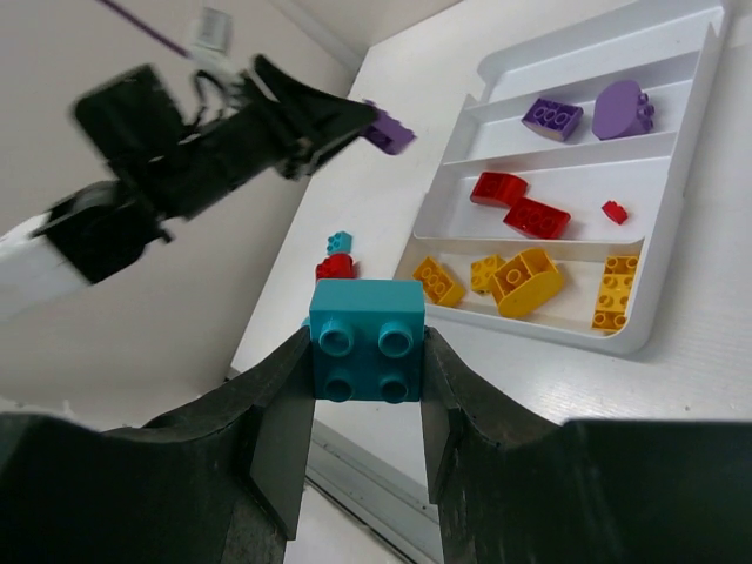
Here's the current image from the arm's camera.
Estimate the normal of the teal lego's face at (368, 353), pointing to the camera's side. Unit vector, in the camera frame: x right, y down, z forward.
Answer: [-0.04, 0.38, -0.92]
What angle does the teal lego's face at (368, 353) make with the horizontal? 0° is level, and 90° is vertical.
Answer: 64 degrees
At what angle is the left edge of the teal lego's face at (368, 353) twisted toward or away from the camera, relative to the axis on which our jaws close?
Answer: 1 degree away from the camera
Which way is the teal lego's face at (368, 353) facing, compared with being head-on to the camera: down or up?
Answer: down
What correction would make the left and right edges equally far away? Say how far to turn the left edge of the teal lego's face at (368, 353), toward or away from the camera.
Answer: turn it 4 degrees toward the camera
